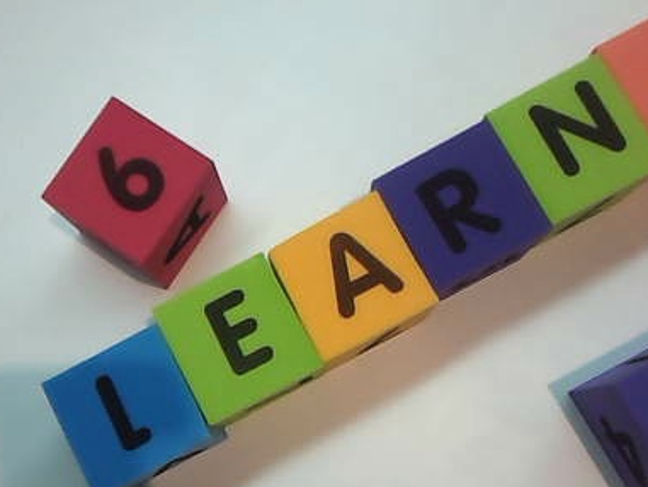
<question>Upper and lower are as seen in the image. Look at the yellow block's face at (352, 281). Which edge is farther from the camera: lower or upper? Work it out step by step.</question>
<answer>Normal (right, down, forward): (0.01, -0.24, -0.97)
Result: upper</answer>
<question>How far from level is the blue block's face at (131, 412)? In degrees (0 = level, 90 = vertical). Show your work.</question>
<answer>Normal (right, down, forward): (0.00, -0.24, -0.97)
Up: (0.00, -0.23, -0.97)
Result: 0 deg</answer>
